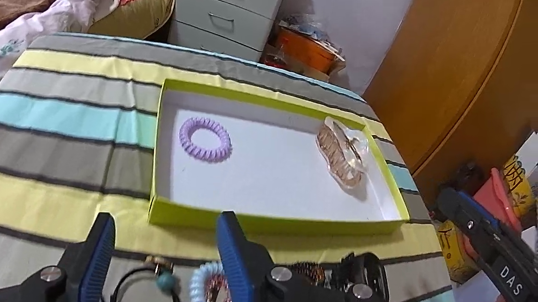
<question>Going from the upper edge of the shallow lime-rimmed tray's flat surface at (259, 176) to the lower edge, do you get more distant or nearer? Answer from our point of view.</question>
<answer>Nearer</answer>
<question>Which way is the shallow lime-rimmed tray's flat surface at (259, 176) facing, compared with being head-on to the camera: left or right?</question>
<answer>Right</answer>
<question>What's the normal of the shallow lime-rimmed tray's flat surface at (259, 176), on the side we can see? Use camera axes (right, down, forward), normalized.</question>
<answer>(0.43, -0.65, -0.62)</answer>
